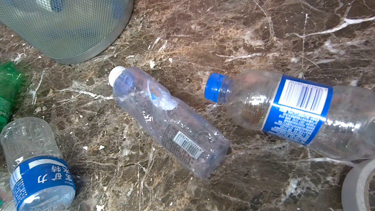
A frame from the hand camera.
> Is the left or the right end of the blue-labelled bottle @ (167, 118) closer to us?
The right end.
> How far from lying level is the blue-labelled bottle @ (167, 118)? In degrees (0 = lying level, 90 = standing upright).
0°.
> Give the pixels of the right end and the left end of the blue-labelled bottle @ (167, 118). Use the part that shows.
(219, 164) and (112, 69)
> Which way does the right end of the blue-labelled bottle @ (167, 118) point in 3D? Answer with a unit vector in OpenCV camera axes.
x=0.73, y=0.54, z=-0.42
